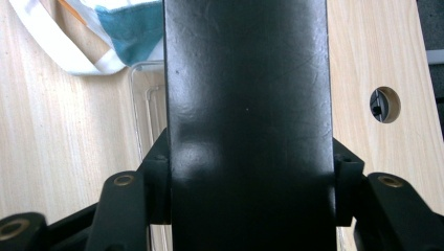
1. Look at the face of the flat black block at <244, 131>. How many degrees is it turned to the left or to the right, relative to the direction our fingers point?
0°.
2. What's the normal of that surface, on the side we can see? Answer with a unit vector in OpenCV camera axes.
[0.00, -0.01, -1.00]
